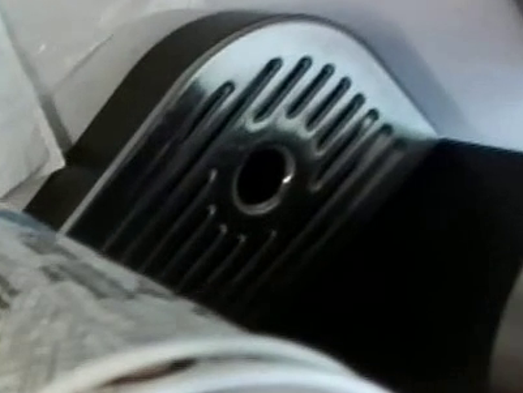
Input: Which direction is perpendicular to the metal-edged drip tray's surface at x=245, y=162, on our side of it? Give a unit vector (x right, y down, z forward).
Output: [0.62, 0.23, -0.75]
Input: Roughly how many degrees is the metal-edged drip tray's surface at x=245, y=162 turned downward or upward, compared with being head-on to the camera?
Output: 15° down
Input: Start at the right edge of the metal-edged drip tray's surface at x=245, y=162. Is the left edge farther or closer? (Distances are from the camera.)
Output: closer
